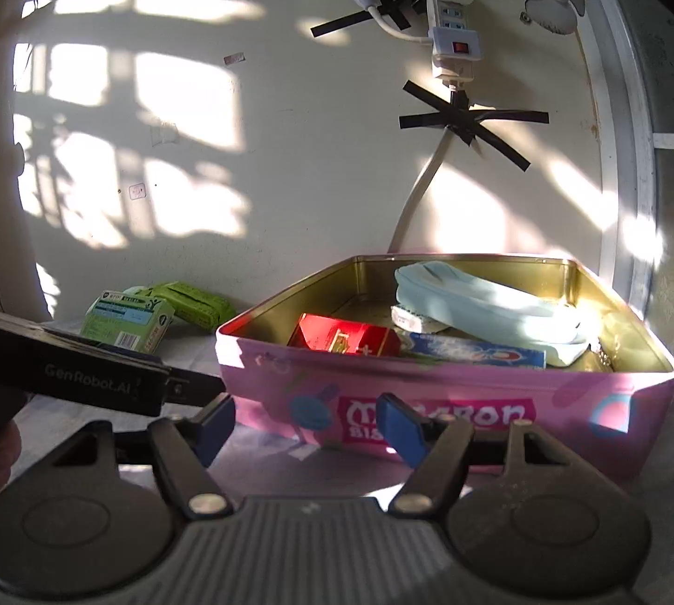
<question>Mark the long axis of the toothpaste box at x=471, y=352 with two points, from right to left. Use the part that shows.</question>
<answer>x=546, y=361 and x=395, y=343</answer>
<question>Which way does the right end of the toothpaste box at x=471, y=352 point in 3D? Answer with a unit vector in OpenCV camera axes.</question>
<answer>[0.90, 0.07, -0.44]</answer>
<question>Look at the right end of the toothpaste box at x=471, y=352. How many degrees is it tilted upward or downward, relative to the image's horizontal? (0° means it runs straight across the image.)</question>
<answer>7° down.</answer>
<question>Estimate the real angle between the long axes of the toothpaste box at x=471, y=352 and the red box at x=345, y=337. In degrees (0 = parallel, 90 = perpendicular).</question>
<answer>6°.</answer>
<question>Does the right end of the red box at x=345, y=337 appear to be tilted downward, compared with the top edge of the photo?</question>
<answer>Yes.</answer>
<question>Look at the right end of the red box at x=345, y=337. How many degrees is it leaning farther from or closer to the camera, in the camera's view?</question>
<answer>31° closer.</answer>
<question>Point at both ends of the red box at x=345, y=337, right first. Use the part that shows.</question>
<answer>x=400, y=346 and x=290, y=328</answer>
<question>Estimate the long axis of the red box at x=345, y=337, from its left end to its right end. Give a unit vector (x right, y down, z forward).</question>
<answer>[0.84, 0.08, -0.53]</answer>
